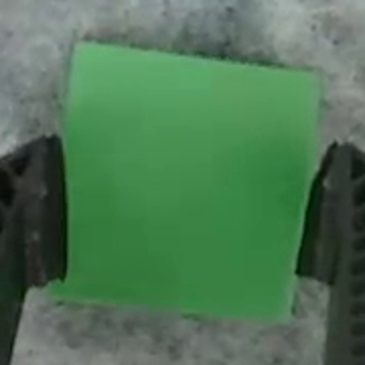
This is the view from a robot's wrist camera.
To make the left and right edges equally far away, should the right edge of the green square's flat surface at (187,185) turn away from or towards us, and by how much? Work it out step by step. Normal (right, down, forward): (0.12, 0.18, -0.98)
Result: turn it towards us by 7°
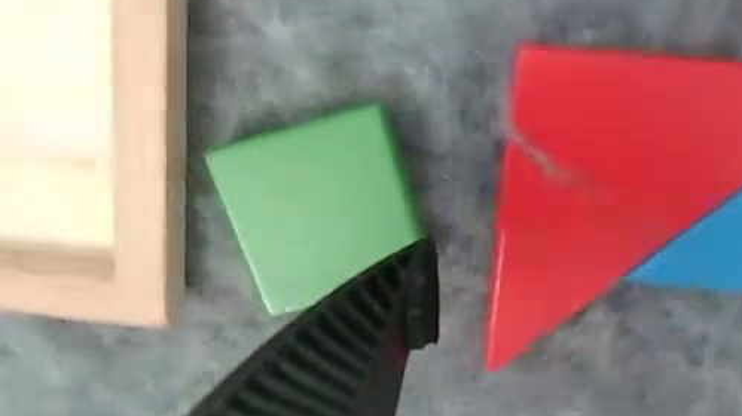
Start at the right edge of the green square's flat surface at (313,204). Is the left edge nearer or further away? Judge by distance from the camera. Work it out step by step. Normal (right, down, forward): (-0.17, 0.32, -0.93)
Result: further away
